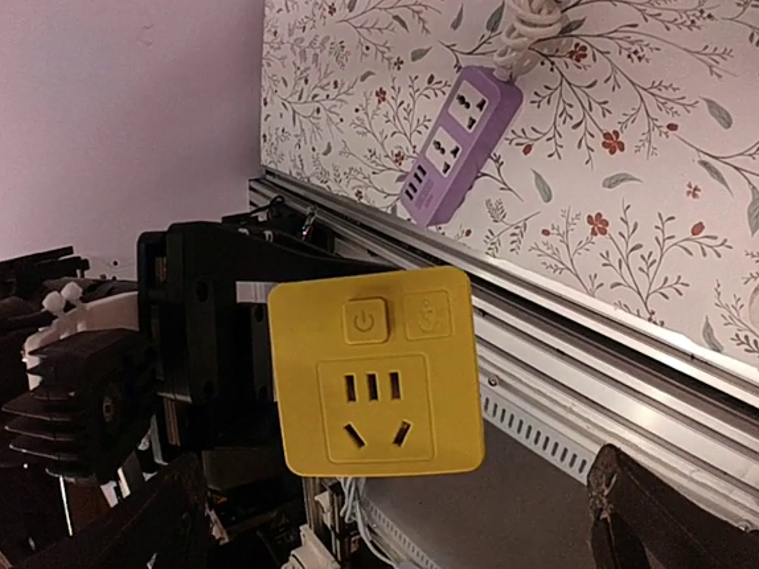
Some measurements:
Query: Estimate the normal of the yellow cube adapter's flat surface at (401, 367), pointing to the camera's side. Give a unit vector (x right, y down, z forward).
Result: (-0.18, -0.03, -0.98)
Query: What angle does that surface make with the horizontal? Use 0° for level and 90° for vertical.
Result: 46 degrees
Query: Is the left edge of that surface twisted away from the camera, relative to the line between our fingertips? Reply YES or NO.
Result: YES
